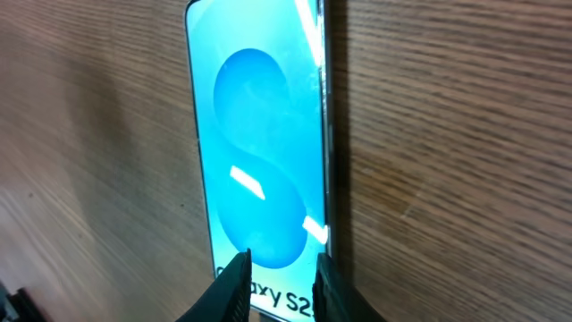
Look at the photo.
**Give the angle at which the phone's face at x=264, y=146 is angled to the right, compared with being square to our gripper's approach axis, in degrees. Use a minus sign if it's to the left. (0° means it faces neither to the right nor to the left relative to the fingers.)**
-33

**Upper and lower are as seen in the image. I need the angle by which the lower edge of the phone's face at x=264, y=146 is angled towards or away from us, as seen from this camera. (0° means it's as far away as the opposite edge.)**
Away by 11°

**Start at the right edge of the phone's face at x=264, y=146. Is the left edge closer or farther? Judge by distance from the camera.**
Farther

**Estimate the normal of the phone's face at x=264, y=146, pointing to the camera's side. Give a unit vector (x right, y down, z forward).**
x=-0.54, y=0.20, z=-0.82

